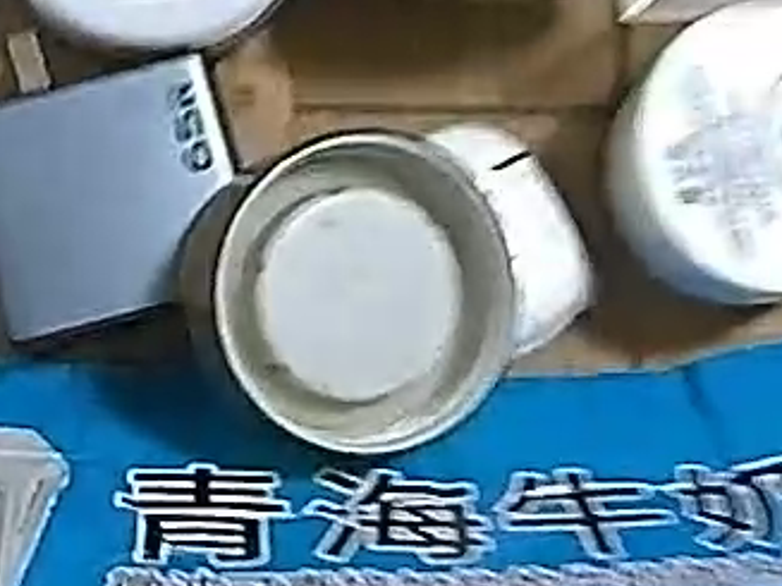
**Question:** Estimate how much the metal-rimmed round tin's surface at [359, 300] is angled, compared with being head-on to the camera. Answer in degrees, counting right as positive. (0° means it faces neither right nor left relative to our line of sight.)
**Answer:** 13

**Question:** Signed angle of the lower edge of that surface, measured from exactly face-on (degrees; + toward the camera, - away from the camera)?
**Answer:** 2

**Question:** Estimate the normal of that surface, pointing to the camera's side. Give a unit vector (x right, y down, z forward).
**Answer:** x=0.25, y=-0.04, z=-0.97

